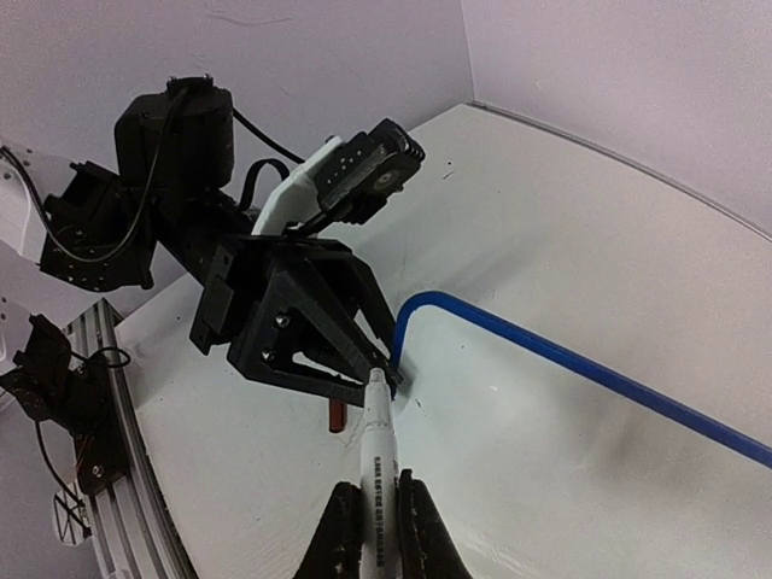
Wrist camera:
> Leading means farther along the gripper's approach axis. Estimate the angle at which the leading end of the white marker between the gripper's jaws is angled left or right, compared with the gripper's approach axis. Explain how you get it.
Ends: upper (377, 369); lower (382, 578)
Axis, lower to upper (right, down, forward): [-0.03, -0.39, 0.92]
Fingers: [-0.02, -0.44, 0.90]
Result: 1° left
